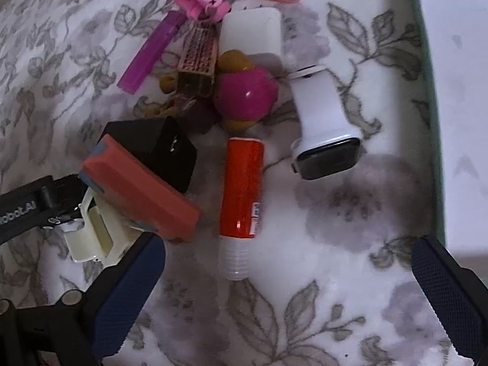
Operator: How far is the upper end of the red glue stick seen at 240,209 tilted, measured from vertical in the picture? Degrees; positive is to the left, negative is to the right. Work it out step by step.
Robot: Ends: upper 246,137; lower 234,280
Result: -5
